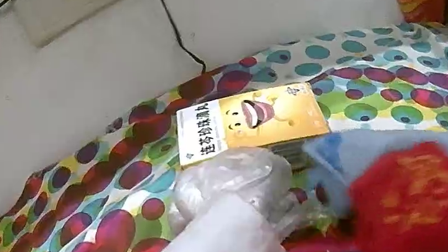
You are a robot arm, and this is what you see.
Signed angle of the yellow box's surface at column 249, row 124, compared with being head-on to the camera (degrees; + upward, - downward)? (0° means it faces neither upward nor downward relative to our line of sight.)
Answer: 45
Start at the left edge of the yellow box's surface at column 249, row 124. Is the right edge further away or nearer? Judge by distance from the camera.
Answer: nearer
